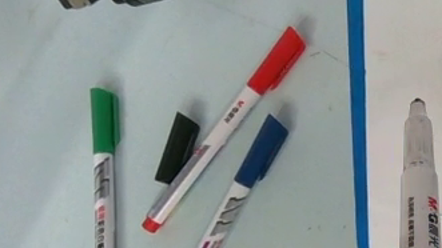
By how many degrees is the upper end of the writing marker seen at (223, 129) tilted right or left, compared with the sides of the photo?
Right by 38°.
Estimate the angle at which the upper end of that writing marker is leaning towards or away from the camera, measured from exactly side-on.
Towards by 6°.
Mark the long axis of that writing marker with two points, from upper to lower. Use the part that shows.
(299, 34) and (145, 229)
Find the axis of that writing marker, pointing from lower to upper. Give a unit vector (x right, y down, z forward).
[0.60, -0.79, -0.09]
